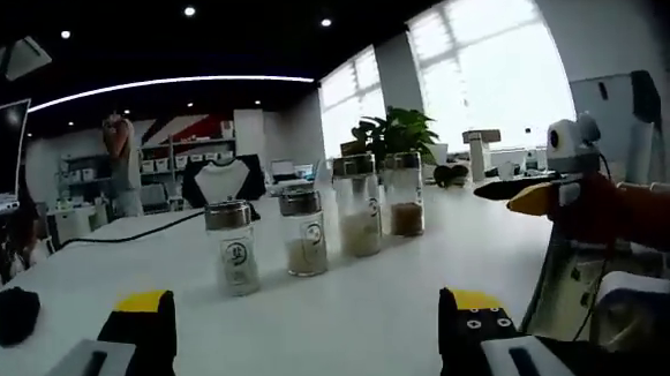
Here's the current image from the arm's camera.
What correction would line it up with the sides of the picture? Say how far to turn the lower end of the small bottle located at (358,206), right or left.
turn it 7° left

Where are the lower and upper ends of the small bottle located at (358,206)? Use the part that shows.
(363,256) and (351,155)

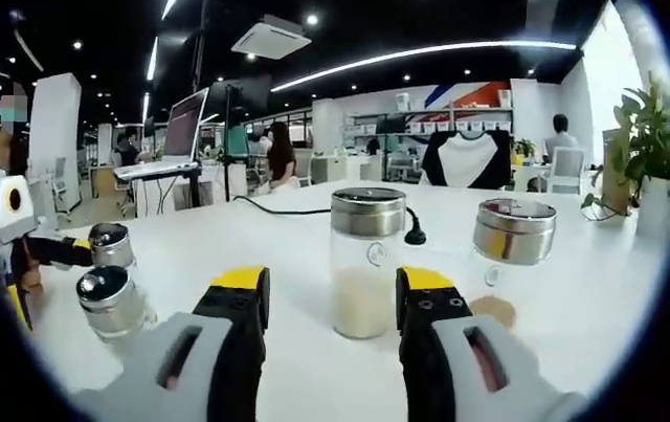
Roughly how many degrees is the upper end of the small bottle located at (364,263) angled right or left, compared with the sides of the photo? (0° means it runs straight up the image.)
2° right

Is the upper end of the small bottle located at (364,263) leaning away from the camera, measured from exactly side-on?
no

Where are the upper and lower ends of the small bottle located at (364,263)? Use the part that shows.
(365,187) and (360,338)

